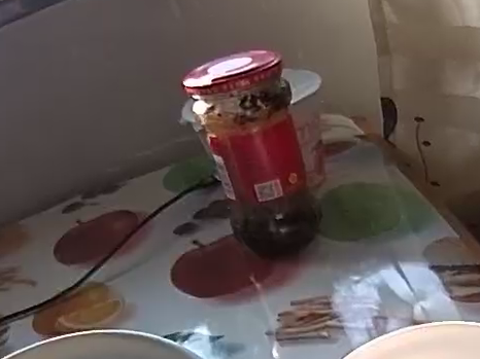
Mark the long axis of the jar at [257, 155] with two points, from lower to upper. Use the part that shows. [282, 256] and [231, 54]
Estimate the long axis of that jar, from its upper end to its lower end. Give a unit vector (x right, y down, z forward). [0.23, 0.89, 0.39]
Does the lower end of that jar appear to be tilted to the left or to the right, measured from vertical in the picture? To the right.
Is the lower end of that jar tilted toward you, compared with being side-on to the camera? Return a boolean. False
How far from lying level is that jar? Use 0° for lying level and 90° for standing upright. 88 deg.
